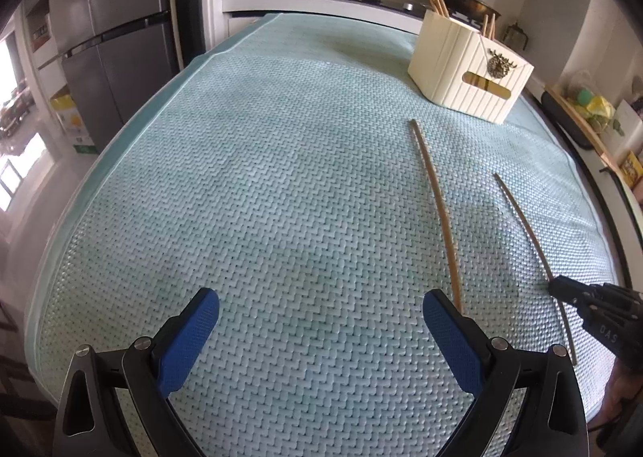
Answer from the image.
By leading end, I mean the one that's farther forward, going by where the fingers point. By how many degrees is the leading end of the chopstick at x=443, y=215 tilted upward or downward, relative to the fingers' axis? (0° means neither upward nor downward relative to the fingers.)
42 deg up
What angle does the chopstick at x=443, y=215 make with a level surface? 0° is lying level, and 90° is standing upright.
0 deg
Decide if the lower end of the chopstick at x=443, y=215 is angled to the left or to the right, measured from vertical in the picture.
right
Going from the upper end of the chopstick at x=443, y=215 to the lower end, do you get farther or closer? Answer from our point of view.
closer
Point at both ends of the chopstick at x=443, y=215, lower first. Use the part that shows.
x=460, y=314 and x=413, y=119
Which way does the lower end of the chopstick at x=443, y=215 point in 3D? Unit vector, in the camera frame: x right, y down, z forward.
(-0.05, 0.86, -0.51)
